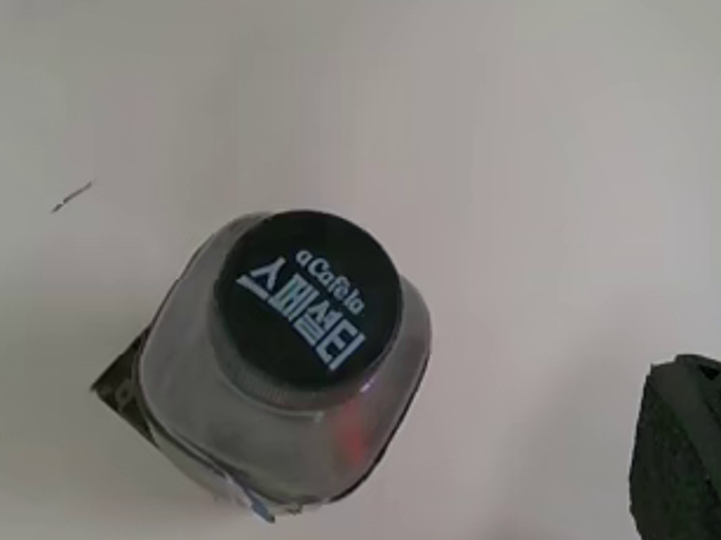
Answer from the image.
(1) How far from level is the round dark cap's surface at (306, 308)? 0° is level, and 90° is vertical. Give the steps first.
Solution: Normal (right, down, forward): (0.16, -0.29, -0.94)
Up: (0.18, -0.29, -0.94)
Result: 1 degree
